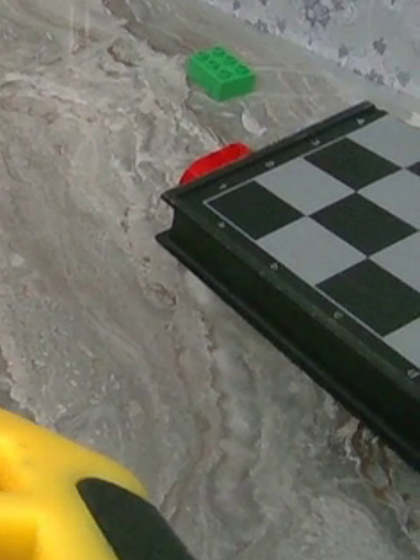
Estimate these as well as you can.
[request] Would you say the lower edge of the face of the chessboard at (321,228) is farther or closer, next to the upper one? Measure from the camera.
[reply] closer
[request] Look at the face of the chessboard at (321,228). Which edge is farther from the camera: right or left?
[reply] the right edge
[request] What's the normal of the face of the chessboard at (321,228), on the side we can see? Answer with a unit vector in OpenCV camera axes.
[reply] x=0.16, y=-0.65, z=-0.74
